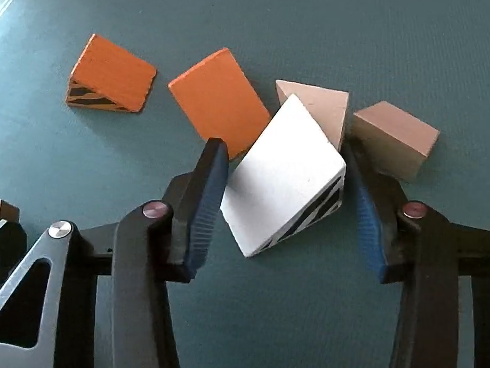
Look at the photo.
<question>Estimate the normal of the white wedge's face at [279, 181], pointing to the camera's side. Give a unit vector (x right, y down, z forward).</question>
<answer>x=-0.68, y=0.10, z=-0.73</answer>
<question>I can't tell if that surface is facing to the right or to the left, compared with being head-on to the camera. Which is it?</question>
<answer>left</answer>
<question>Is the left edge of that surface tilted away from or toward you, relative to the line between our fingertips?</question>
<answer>away</answer>
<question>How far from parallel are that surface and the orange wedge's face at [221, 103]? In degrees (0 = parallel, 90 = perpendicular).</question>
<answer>55°</answer>
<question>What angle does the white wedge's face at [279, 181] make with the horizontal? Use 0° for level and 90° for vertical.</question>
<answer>39°</answer>
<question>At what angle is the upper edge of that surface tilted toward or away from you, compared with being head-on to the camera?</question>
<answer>7° toward</answer>
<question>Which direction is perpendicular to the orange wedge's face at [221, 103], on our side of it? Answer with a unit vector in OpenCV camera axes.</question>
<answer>x=0.19, y=0.34, z=-0.92</answer>
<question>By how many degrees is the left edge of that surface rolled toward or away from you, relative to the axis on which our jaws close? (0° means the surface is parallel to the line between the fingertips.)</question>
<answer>17° toward</answer>
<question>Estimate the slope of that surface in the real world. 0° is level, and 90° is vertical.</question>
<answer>46°</answer>
